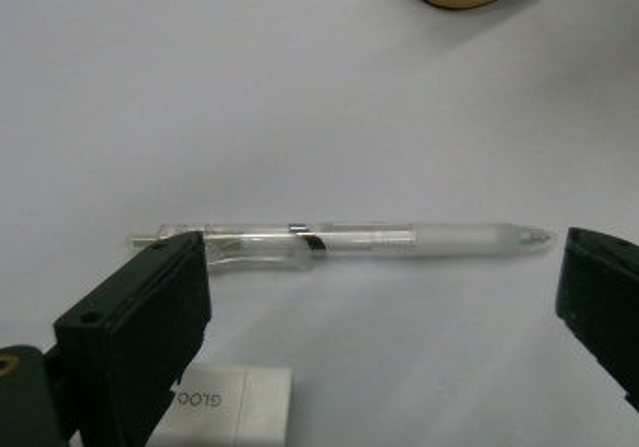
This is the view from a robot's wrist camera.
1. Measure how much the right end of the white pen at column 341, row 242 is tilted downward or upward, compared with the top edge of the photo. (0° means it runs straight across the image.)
Up by 1°.
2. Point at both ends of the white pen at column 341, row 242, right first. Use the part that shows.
column 556, row 238 and column 127, row 245
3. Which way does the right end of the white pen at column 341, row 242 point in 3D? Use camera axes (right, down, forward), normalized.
x=1.00, y=-0.01, z=0.03
